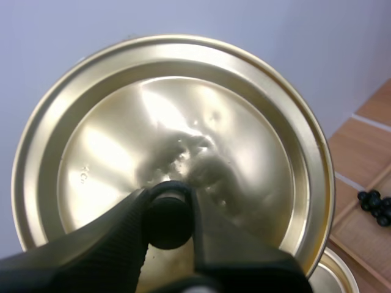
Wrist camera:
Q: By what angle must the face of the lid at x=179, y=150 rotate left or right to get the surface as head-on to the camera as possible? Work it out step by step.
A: Normal (right, down, forward): [0.00, 0.07, -1.00]
Result: Turn it right by 4°
